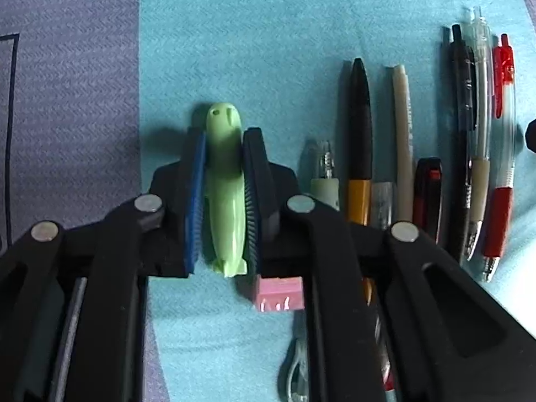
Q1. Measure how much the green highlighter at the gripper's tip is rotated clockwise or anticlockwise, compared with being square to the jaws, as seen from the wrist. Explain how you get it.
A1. Ends: upper (x=222, y=103); lower (x=230, y=277)
Axis, lower to upper (right, down, forward): (-0.06, -0.99, -0.10)
Fingers: (-0.11, -0.64, 0.76)
Result: 3° anticlockwise

